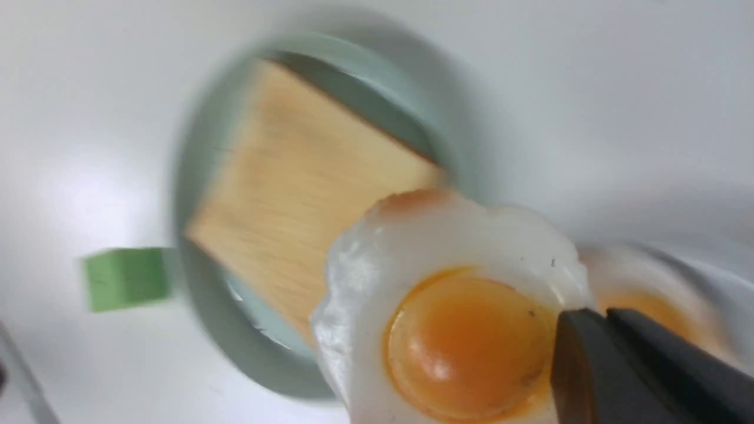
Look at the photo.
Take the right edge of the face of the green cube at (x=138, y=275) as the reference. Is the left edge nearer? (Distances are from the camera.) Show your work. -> Normal (right, down, forward): x=0.84, y=-0.29, z=-0.46
Result: Yes.
